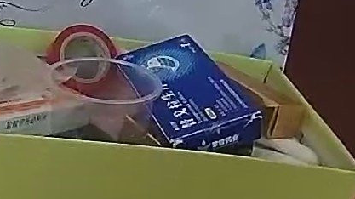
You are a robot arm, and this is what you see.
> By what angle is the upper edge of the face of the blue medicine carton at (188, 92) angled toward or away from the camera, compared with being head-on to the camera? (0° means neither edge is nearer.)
Away by 57°.
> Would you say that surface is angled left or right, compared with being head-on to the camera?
Left.
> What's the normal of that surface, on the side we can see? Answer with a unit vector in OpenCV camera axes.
(-0.13, -0.83, -0.55)
